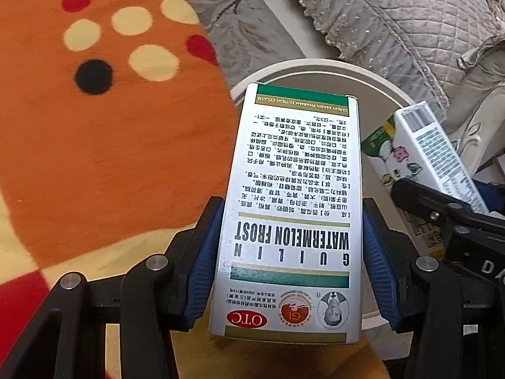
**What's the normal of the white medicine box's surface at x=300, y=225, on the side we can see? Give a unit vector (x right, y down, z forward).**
x=0.03, y=-0.29, z=-0.96

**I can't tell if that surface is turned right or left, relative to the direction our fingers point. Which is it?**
right

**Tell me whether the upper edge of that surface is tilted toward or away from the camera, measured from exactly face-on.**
away from the camera

